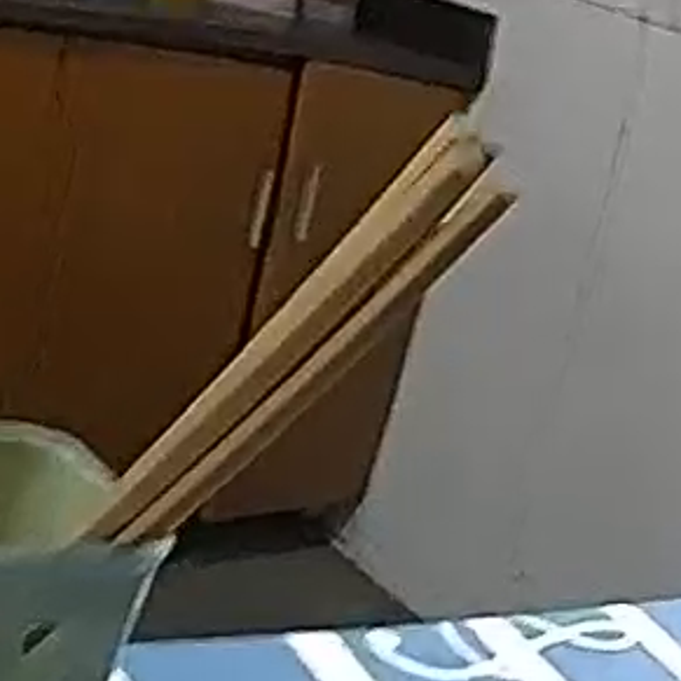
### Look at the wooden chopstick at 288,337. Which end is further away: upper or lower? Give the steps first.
Ends: upper 474,131; lower 91,536
Axis, lower to upper (right, down, forward): (0.71, -0.69, -0.14)
Result: Lower.

